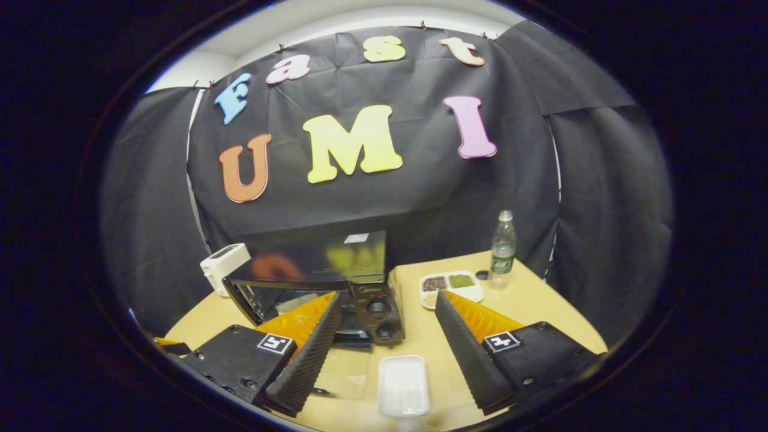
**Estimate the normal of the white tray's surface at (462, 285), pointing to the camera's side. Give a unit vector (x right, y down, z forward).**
x=-0.15, y=-0.94, z=-0.30

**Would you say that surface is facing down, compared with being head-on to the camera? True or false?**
false

